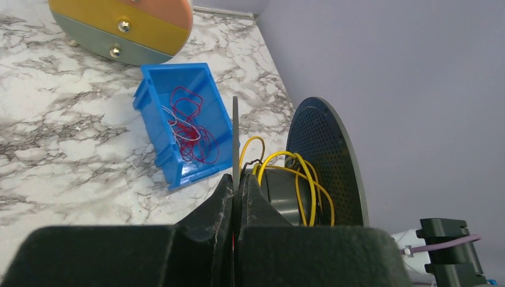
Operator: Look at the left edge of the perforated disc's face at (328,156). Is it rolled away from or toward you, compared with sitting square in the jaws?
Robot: away
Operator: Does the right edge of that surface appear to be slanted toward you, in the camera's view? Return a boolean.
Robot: true
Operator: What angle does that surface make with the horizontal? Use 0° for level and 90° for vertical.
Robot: 68 degrees
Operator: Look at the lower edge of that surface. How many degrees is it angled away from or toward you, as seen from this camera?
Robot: toward by 5 degrees
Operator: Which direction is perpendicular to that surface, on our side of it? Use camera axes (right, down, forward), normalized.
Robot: [-0.97, -0.06, -0.23]
